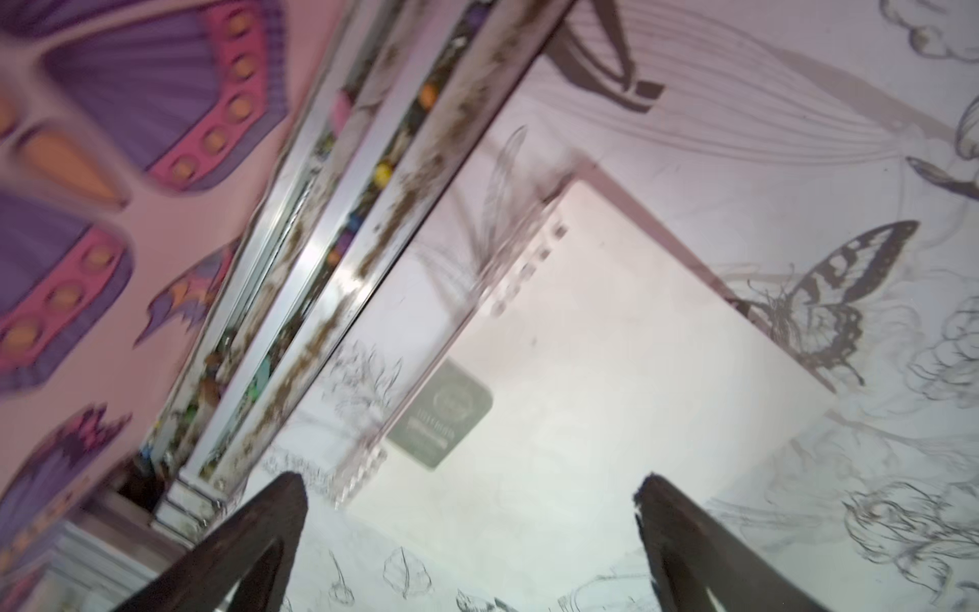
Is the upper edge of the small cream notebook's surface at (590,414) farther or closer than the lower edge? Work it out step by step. Normal (right, down, forward): x=-0.02, y=0.43, z=-0.90
Result: closer
